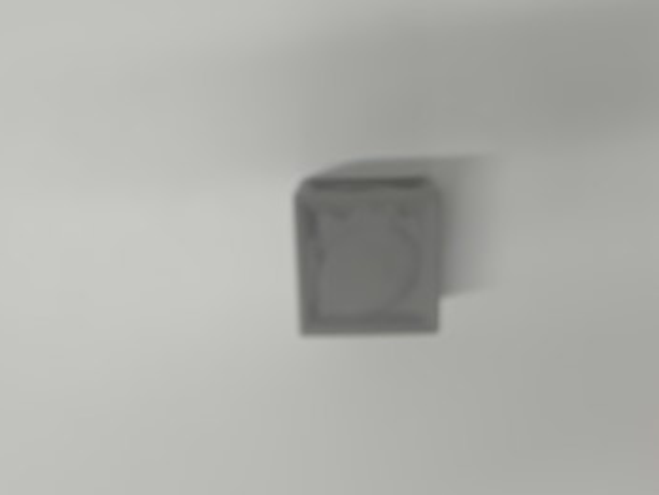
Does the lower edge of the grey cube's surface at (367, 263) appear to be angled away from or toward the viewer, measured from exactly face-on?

Away.

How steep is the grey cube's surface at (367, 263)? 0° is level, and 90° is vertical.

3 deg.

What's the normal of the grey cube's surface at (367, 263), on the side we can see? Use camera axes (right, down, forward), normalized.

x=-0.01, y=0.14, z=-0.99

